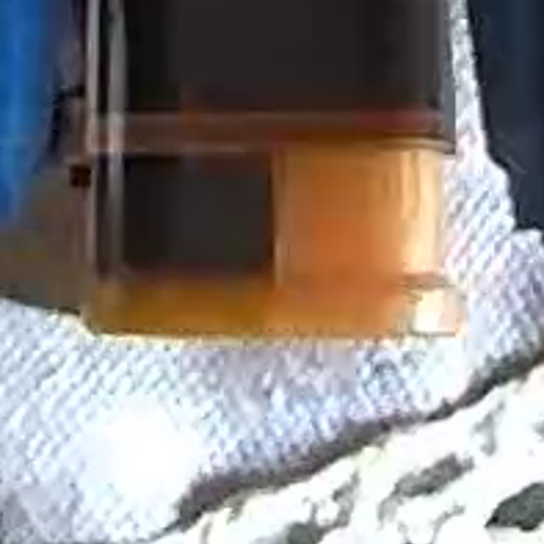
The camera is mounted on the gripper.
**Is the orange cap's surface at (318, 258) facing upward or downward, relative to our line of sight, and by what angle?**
Down by 5 degrees.

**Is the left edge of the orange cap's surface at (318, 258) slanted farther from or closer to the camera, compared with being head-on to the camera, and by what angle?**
Closer by 2 degrees.

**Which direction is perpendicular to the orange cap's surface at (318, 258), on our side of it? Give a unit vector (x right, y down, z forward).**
[0.00, 0.09, -1.00]

